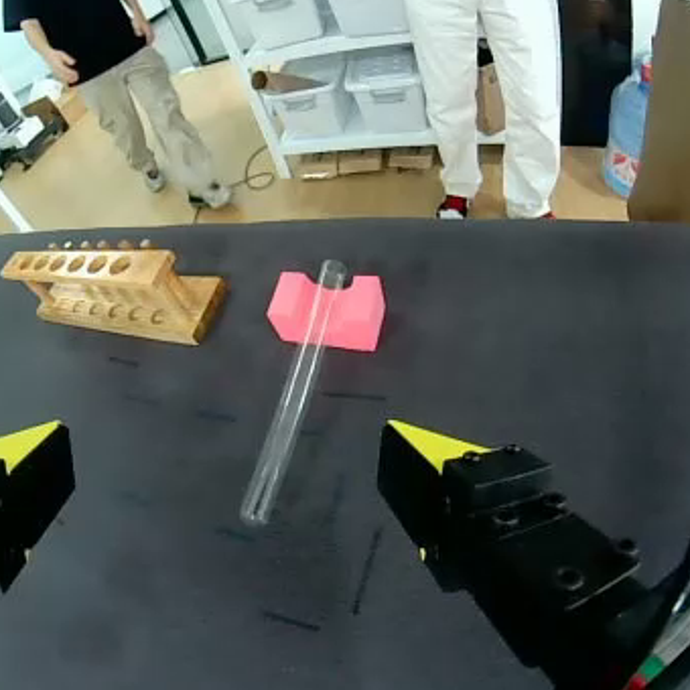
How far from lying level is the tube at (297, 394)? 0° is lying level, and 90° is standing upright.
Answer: 8°.
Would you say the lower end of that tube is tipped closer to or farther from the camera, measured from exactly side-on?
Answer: Closer.
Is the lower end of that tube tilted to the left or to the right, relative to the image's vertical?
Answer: Left.
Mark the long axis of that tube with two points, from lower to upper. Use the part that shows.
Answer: (251, 525) and (336, 261)
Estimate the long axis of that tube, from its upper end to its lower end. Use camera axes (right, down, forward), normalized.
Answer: (-0.24, 0.91, -0.35)
